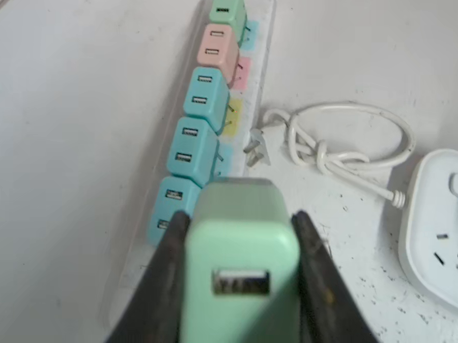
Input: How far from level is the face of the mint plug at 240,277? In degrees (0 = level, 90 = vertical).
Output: 34°
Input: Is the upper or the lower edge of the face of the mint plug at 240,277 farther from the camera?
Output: lower
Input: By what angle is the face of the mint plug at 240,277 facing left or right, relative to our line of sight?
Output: 2° right
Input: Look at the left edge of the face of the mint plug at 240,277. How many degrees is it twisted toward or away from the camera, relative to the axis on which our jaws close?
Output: 1° toward
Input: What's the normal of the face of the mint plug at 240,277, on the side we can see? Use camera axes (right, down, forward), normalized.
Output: (0.00, 0.32, -0.95)
